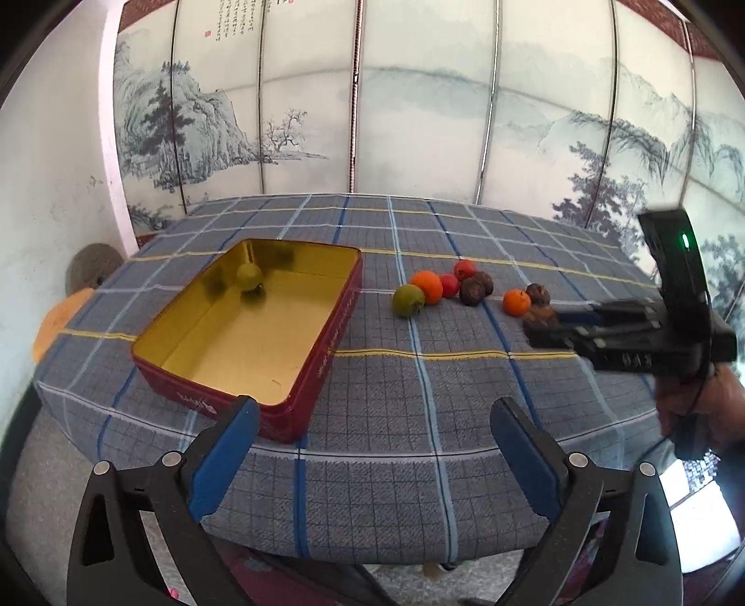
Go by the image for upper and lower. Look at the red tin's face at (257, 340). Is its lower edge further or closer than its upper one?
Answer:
Closer.
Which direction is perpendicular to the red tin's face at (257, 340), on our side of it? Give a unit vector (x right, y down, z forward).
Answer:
[0.05, -0.79, -0.61]
